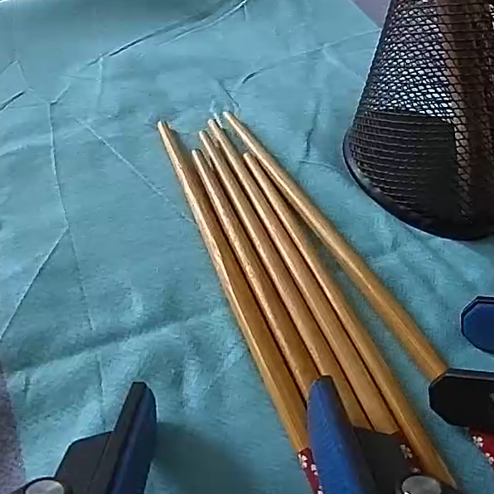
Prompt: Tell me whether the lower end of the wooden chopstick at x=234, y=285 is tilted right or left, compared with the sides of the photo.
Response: right

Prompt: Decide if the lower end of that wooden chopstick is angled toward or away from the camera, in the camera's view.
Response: toward the camera

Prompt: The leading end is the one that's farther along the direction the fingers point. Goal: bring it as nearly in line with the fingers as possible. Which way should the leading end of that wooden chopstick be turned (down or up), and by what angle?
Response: turn it down by 36 deg

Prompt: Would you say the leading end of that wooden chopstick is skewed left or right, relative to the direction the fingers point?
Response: left

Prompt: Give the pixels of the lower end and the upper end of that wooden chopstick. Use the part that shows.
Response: x=308, y=448 and x=160, y=121

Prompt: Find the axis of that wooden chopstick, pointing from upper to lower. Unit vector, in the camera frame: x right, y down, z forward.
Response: (0.36, 0.72, -0.59)

